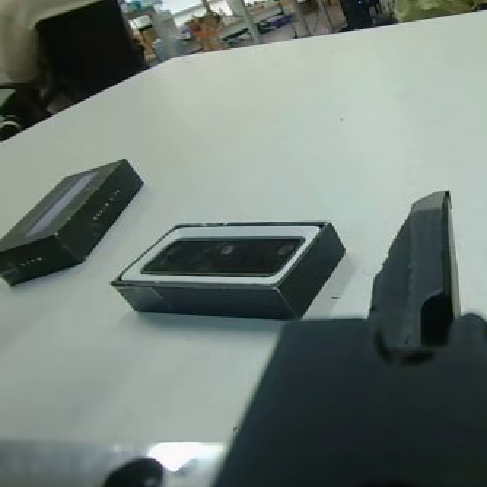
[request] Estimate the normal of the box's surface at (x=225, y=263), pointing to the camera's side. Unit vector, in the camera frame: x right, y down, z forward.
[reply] [-0.47, -0.75, -0.46]
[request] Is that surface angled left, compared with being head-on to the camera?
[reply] Yes
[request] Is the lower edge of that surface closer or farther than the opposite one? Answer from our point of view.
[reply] Closer
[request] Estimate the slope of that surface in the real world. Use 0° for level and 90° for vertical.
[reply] 1 degree
